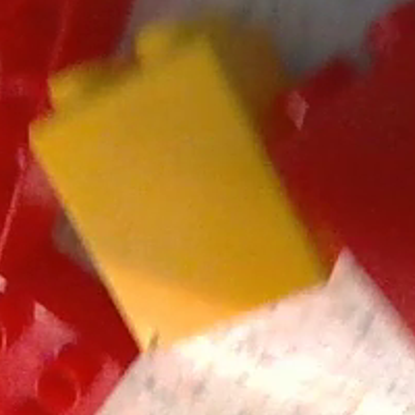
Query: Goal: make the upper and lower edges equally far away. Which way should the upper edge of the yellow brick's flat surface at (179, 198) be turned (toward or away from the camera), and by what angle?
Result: turn it 17 degrees away from the camera
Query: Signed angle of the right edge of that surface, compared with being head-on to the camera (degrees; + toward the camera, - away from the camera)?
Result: 21
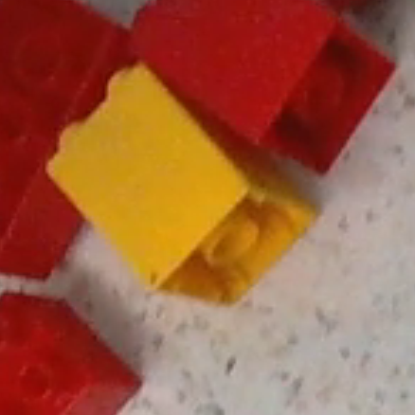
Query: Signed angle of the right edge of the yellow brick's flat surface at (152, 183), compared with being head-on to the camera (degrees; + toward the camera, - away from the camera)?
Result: 35
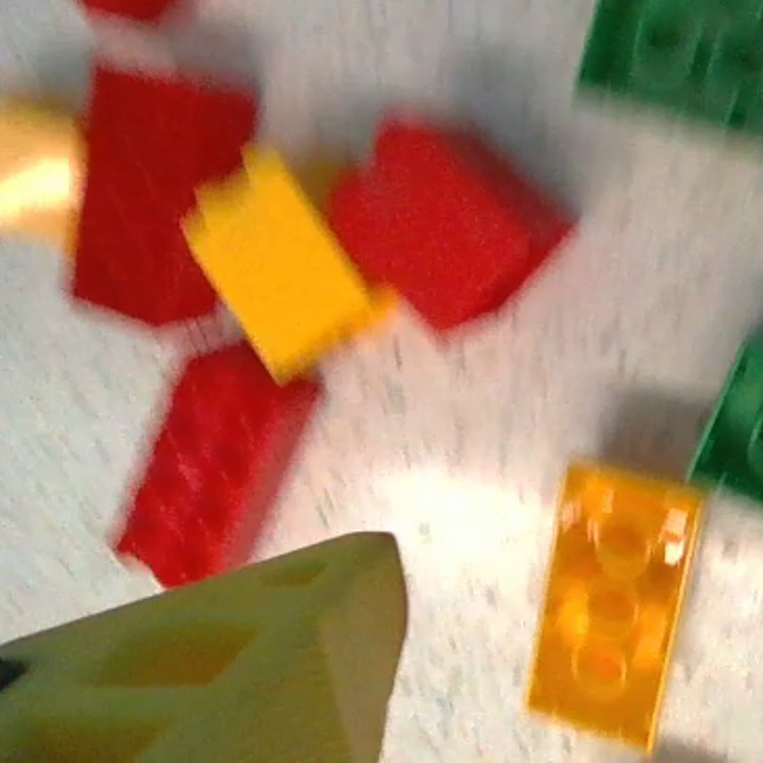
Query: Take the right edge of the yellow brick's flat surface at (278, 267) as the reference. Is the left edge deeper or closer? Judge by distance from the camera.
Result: deeper
